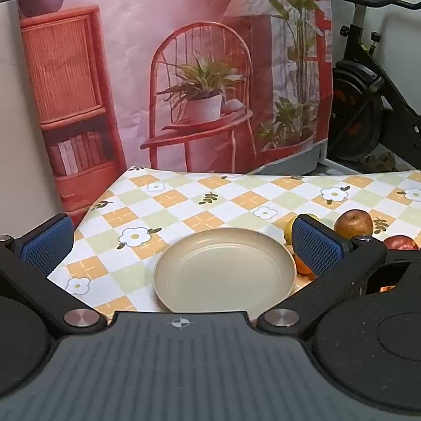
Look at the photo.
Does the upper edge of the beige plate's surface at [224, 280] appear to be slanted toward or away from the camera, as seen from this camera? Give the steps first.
Normal (right, down, forward): (-0.04, -0.79, -0.61)
Result: away
